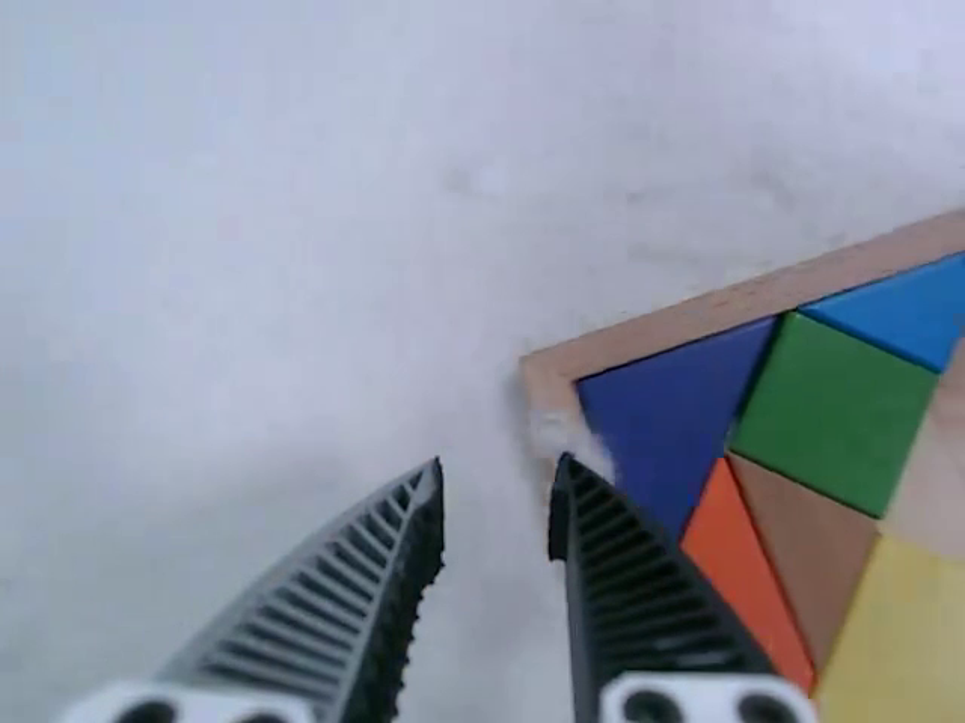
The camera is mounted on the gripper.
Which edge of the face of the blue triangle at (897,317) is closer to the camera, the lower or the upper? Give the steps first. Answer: Normal (right, down, forward): (-0.03, -0.24, -0.97)
Result: Lower
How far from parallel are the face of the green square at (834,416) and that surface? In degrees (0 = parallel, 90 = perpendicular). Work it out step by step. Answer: Normal (right, down, forward): (-0.03, -0.22, -0.98)
Other normal: (-0.03, -0.24, -0.97)
Result: 2°
